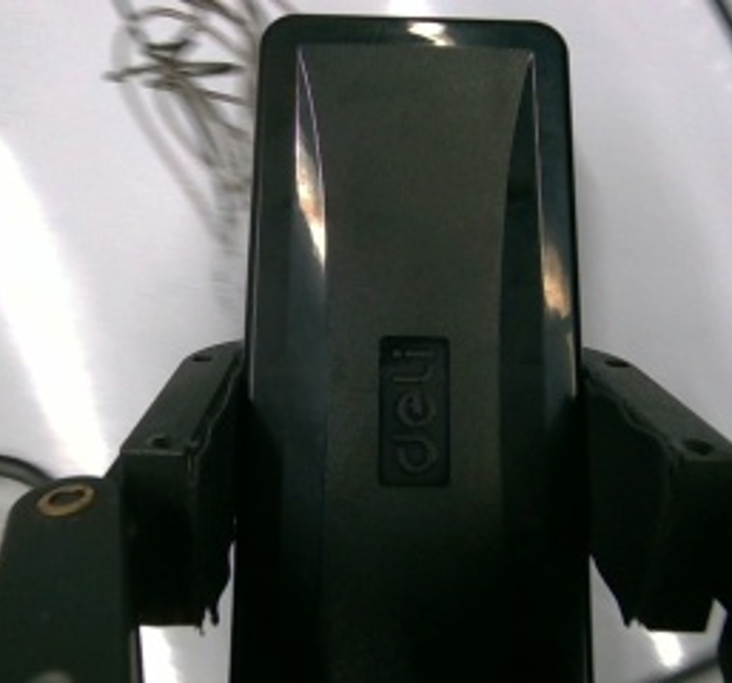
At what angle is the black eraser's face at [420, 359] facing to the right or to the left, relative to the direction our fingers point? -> 2 deg to the left
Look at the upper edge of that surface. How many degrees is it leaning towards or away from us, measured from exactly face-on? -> 6 deg away from us
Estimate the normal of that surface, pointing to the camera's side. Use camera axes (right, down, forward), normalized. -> [0.02, -0.14, -0.99]
